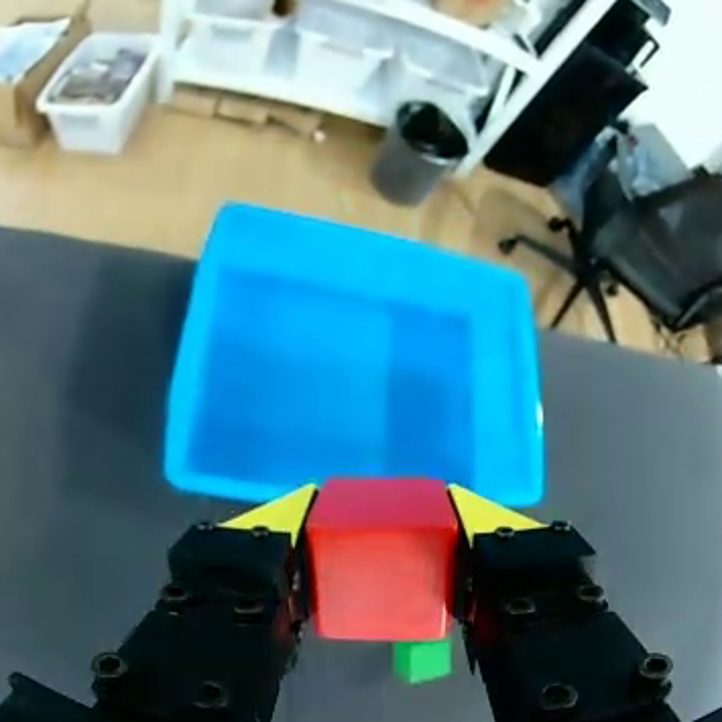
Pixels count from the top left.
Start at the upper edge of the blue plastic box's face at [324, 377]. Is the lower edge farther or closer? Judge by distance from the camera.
Closer.
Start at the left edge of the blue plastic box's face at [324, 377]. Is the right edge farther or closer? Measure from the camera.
Farther.
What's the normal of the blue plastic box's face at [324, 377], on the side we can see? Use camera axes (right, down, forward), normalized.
[0.33, -0.26, -0.91]
